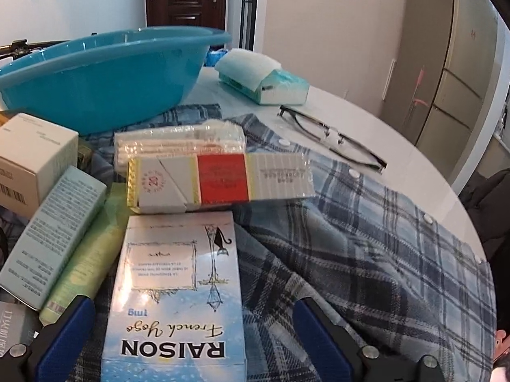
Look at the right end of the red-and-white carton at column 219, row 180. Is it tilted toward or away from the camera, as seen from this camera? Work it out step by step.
Ends: right column 313, row 175; left column 126, row 190
Axis, left to right (right, down, forward): [0.95, -0.08, 0.32]
Result: Away.

